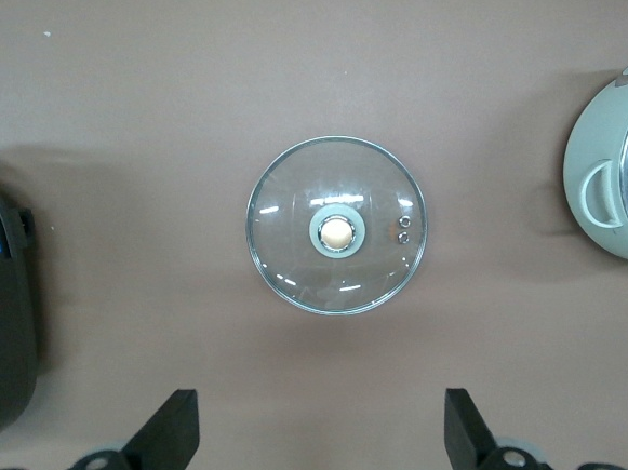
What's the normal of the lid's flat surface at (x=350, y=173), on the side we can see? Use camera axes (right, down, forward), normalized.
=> x=-0.07, y=0.14, z=-0.99
